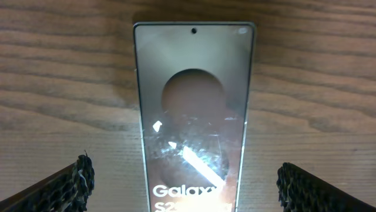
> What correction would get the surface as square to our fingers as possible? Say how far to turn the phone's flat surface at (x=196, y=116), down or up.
turn it down by 7 degrees
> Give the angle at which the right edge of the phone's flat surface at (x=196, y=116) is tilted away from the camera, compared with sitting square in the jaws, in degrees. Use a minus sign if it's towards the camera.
2
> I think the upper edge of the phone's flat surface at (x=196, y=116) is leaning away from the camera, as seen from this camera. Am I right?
nope
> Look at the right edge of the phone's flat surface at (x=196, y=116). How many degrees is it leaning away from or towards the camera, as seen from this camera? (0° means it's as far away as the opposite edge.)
away by 4 degrees
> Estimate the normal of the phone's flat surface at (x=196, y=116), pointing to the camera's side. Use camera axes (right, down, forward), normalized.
x=0.02, y=0.33, z=-0.94
